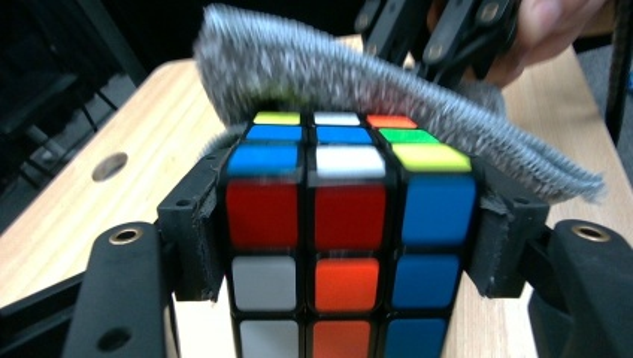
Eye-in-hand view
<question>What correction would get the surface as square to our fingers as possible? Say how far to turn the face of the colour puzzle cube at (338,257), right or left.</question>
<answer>0 degrees</answer>
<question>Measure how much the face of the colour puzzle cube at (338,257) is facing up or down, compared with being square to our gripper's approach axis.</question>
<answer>Down by 4 degrees</answer>
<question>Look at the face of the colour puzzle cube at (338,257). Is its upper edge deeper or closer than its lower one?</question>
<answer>Closer</answer>
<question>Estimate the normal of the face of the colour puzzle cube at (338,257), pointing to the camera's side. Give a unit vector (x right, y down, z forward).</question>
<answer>(0.01, 0.36, -0.93)</answer>
